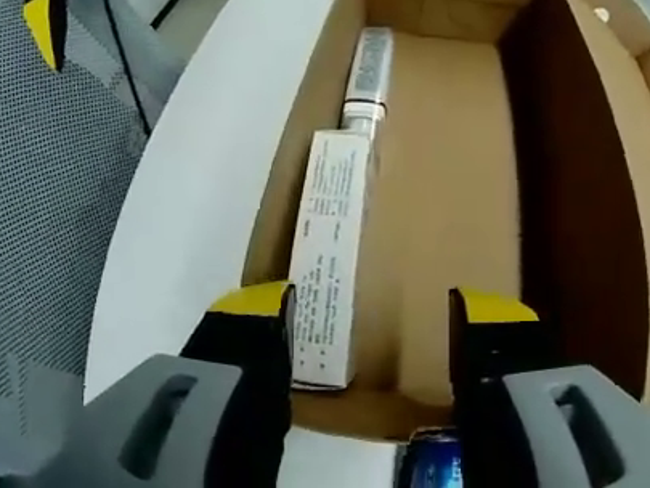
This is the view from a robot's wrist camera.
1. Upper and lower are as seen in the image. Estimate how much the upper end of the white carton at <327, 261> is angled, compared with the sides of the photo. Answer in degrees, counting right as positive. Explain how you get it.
Ends: upper <338, 131>; lower <320, 389>
Result: 4
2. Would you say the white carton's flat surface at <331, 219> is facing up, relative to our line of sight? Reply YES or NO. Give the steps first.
Normal (right, down, forward): [-0.13, -0.30, -0.95]
Result: YES
